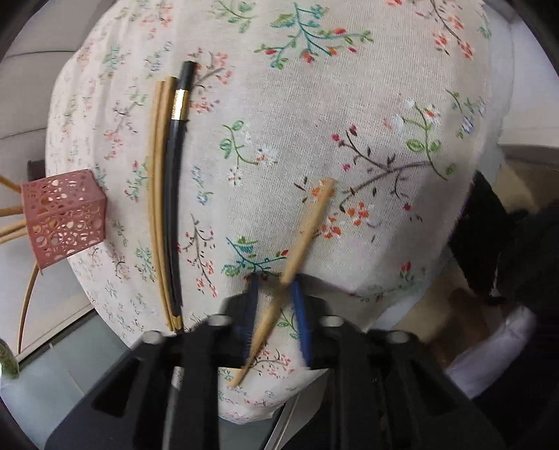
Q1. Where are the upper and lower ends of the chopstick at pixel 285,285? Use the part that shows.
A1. 329,177 and 235,388

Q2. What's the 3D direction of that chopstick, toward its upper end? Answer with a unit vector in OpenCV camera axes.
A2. x=0.30, y=-0.87, z=-0.40

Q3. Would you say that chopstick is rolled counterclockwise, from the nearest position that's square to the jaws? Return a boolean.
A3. false

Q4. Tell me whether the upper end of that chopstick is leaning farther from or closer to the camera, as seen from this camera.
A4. closer

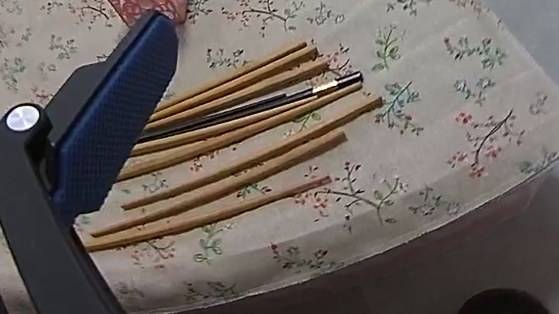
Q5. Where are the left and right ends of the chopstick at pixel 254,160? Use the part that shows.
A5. 123,208 and 381,99

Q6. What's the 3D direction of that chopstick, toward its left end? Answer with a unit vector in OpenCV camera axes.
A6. x=-0.89, y=0.44, z=0.15

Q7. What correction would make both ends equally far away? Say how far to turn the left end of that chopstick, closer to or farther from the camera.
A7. turn it closer to the camera by 12°

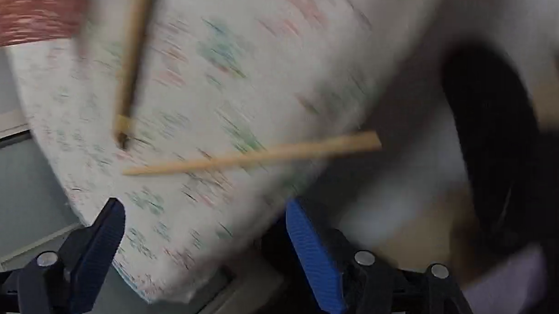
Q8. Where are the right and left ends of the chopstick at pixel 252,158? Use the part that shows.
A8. 380,138 and 122,173

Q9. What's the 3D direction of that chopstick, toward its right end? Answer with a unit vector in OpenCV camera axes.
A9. x=0.88, y=-0.11, z=-0.46

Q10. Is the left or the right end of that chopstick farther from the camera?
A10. left

